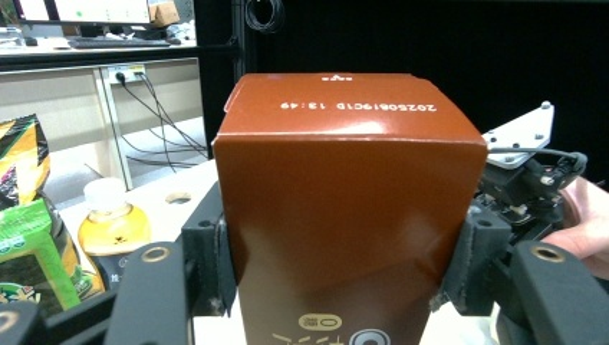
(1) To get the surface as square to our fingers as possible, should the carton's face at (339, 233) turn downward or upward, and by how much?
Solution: Turn it up by 12°
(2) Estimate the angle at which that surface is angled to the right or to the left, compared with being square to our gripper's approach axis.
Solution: Right by 1°
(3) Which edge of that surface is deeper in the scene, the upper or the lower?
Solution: Lower
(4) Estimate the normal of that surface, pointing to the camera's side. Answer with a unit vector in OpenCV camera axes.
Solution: [0.01, 0.49, -0.87]
